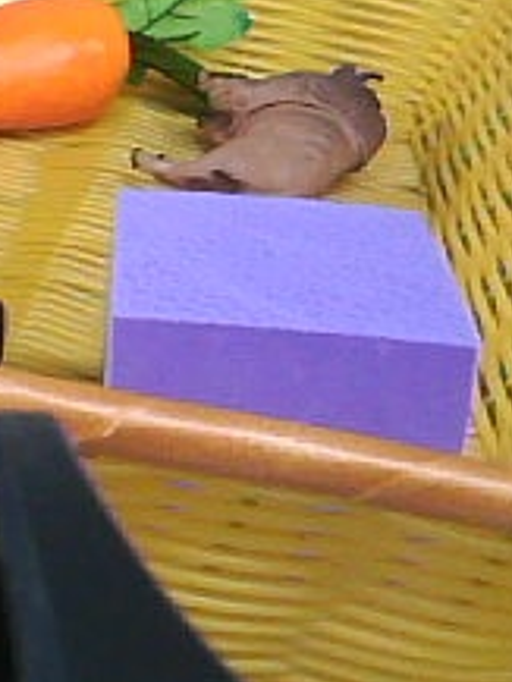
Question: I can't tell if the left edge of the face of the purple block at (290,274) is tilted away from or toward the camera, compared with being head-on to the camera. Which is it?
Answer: Toward

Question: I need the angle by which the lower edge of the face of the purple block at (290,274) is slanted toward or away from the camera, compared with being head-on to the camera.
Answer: Toward by 64°

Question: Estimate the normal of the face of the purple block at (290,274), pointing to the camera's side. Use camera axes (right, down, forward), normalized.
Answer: x=0.10, y=-0.88, z=-0.47

